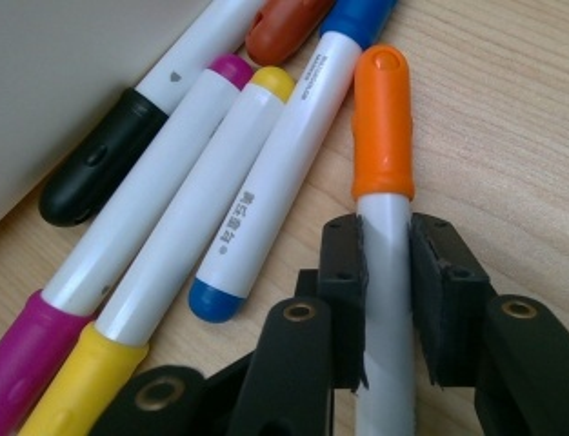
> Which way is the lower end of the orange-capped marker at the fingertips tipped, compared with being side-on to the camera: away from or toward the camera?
Toward
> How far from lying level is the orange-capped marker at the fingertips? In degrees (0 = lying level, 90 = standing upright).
4 deg
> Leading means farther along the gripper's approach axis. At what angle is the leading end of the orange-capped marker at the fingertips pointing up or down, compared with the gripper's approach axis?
Up by 62 deg
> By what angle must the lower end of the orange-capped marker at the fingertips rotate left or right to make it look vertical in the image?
Turn it left by 1 deg
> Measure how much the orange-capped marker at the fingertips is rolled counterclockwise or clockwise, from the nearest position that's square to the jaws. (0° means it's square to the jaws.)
0 deg
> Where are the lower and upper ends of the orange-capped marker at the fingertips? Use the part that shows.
(383,199) and (380,46)
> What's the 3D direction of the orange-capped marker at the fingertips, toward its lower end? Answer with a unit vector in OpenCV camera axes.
x=-0.03, y=0.98, z=-0.18
